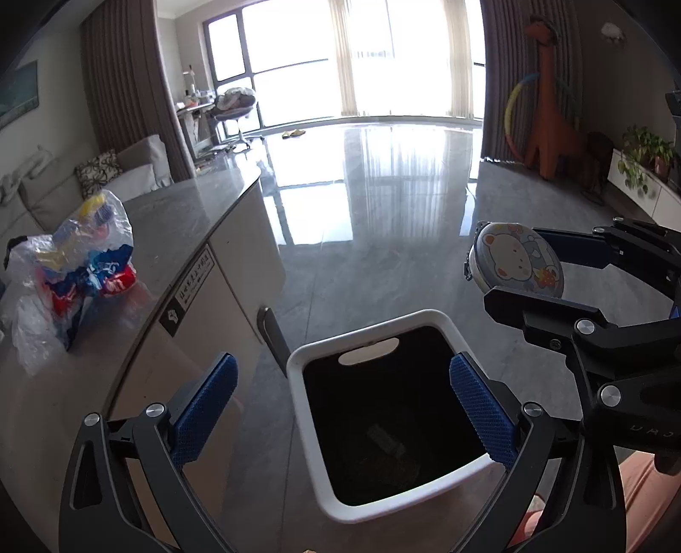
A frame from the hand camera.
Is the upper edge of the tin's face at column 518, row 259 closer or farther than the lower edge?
Farther.
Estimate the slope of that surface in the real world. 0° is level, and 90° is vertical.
17°.
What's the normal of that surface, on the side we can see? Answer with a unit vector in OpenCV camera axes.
(-0.10, -0.52, -0.85)
